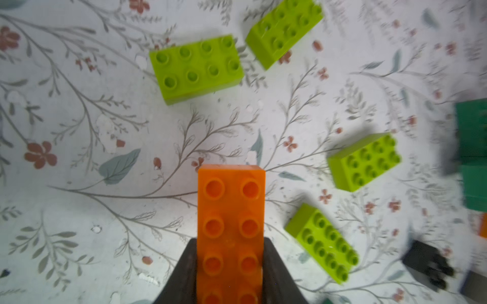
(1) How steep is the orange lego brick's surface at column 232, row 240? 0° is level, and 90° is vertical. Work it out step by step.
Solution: Normal (right, down, forward): x=0.13, y=-0.03, z=-0.99
Up: x=0.28, y=0.00, z=-0.96
Result: 9°.
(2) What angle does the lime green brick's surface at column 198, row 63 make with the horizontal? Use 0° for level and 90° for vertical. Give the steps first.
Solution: Normal (right, down, forward): x=0.26, y=-0.07, z=-0.96
Up: x=0.28, y=0.00, z=-0.96
Result: 4°.
